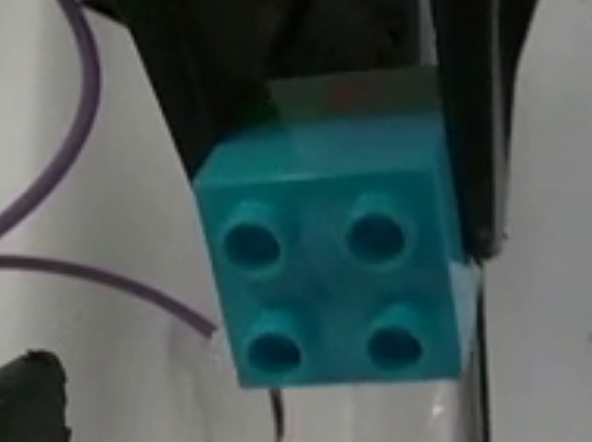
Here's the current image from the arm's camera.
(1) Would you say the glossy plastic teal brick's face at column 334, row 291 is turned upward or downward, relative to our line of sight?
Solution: Down.
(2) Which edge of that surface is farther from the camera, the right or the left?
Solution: Left.
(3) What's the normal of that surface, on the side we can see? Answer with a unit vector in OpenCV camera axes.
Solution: [-0.17, 0.43, -0.89]
